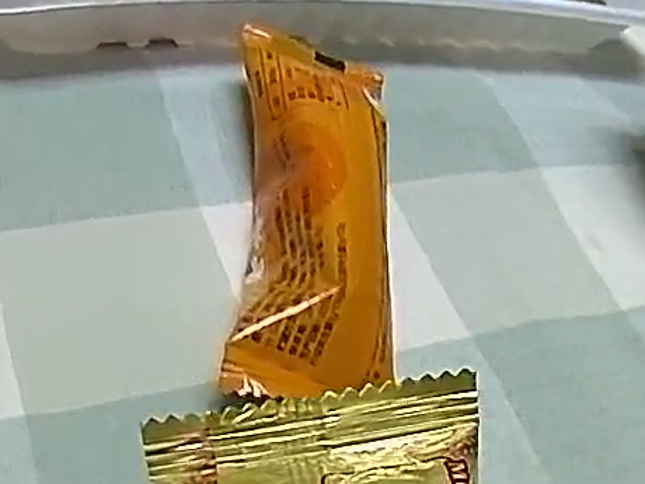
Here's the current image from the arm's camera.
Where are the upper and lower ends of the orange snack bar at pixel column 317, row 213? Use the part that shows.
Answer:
column 319, row 29 and column 317, row 397
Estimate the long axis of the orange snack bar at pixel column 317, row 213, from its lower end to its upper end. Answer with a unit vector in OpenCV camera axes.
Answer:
(0.00, -0.79, 0.61)
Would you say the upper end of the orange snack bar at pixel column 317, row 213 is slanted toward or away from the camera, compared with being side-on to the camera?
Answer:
Away.
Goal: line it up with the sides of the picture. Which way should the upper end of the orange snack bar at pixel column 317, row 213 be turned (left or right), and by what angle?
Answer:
0°.
